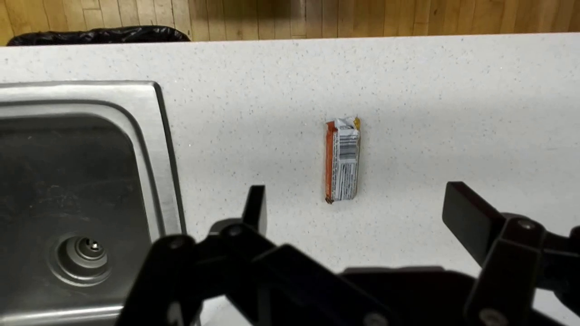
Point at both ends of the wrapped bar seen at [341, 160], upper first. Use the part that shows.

[344, 116] and [339, 203]

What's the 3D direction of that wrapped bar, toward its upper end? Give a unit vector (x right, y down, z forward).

x=0.00, y=-0.95, z=-0.31

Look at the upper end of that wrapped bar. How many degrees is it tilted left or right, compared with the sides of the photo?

3° right

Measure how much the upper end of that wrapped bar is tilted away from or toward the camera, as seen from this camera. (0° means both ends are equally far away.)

17° toward

